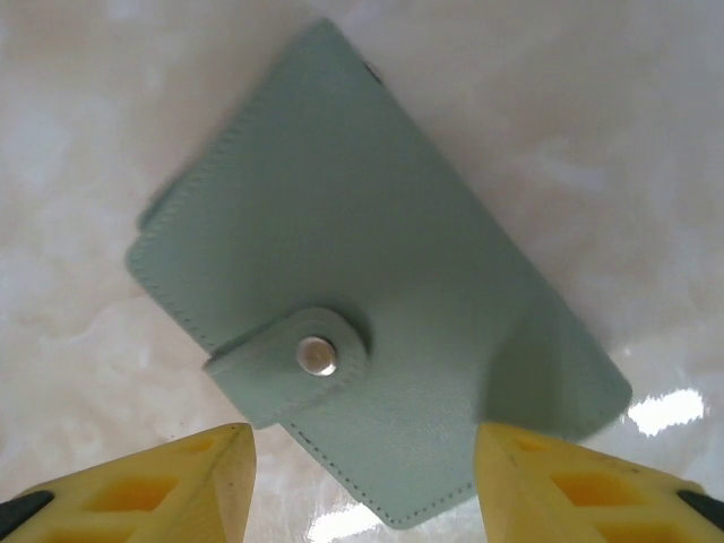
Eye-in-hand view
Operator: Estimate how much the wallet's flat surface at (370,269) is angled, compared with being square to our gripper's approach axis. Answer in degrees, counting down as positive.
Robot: -10
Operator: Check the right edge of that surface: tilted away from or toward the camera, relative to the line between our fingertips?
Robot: Toward the camera.
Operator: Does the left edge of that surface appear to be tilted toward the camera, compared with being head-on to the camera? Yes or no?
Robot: No.
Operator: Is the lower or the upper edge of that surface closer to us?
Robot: The upper edge.
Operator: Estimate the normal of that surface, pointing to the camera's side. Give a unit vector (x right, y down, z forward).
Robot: (-0.24, 0.25, -0.94)
